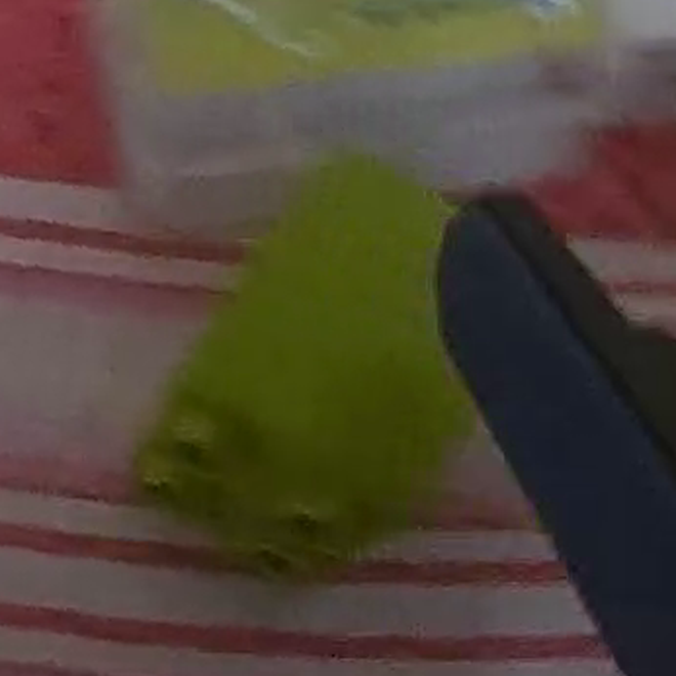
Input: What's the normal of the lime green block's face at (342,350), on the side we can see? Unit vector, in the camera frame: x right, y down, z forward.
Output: (0.27, -0.36, -0.89)
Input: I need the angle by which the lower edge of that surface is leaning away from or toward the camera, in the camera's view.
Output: Toward by 21°.
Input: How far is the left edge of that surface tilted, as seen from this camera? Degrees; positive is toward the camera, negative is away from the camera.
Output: 17
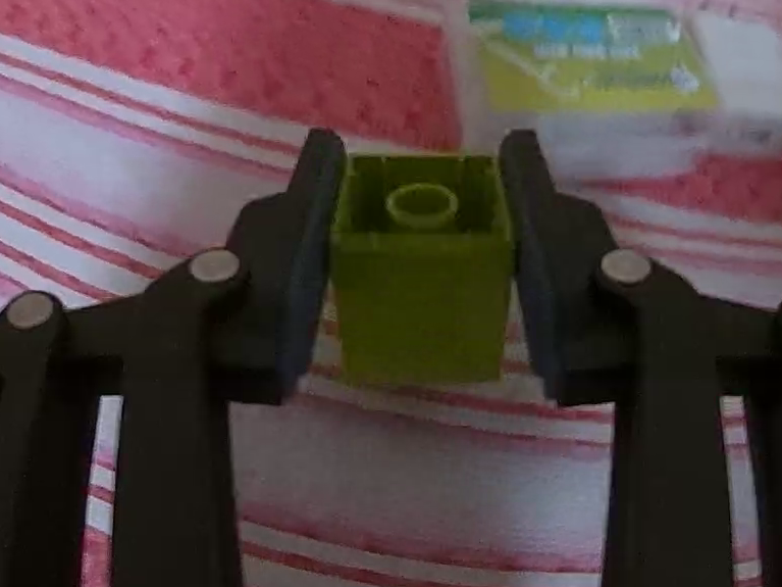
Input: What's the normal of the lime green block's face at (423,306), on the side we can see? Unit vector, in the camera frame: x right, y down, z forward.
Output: (-0.06, 0.73, -0.68)
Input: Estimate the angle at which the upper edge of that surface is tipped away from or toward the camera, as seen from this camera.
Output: Toward by 49°.
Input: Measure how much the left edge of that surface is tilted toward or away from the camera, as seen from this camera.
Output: Away by 1°.
